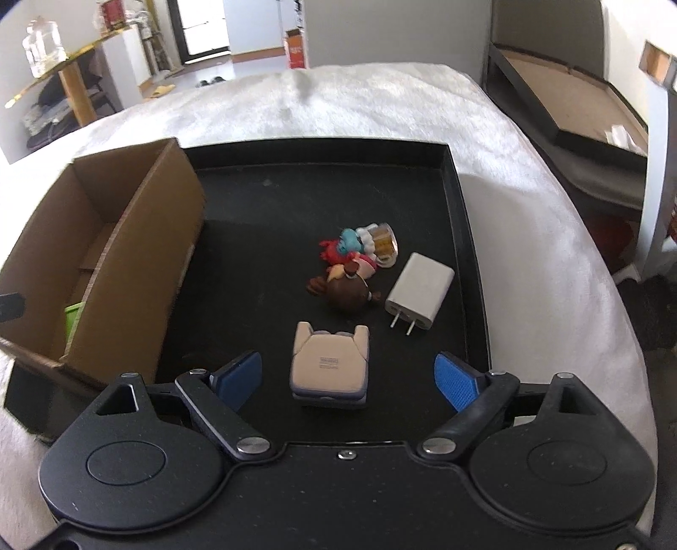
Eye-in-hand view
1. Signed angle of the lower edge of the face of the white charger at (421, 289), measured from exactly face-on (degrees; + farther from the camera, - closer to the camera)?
-31
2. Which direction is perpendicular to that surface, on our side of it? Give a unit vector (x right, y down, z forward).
[-0.08, -0.54, -0.83]
